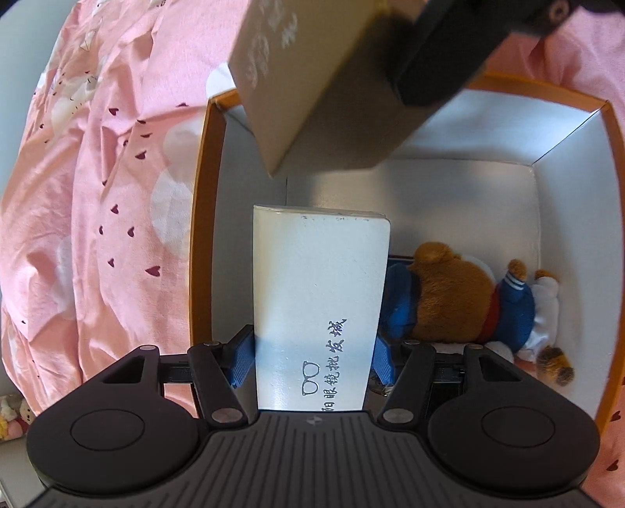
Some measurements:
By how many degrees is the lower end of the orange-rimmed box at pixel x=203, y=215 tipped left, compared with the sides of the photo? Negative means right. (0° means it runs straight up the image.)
4

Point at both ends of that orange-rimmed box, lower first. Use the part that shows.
x=202, y=346 and x=220, y=87

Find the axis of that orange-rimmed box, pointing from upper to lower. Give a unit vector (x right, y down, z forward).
(-0.04, 1.00, -0.01)

